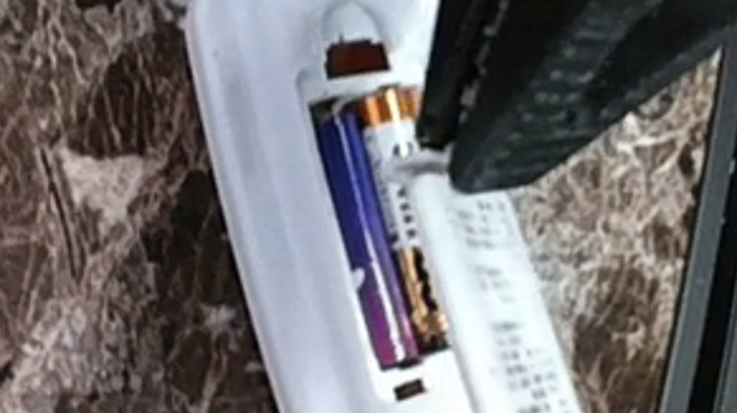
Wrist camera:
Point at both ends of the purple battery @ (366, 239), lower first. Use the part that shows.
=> (399, 366) and (335, 111)
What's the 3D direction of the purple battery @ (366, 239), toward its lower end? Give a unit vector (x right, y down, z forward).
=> x=0.23, y=0.97, z=-0.04
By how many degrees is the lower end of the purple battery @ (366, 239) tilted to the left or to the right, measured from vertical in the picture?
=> to the right by 14°
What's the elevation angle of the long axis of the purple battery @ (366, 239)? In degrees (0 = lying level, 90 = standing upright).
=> 1°
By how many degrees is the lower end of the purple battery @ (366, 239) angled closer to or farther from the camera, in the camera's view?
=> 0°
